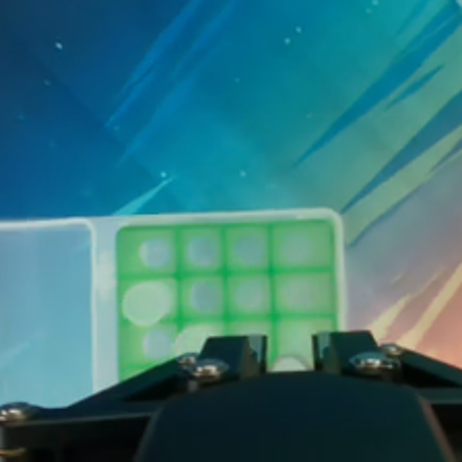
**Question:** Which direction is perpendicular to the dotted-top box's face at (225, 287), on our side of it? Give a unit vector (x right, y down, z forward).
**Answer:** (-0.10, 0.06, -0.99)

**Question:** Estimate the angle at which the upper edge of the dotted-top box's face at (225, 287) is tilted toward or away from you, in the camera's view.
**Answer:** toward me by 7°

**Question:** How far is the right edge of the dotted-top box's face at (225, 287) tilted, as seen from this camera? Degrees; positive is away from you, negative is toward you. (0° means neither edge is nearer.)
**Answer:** -6

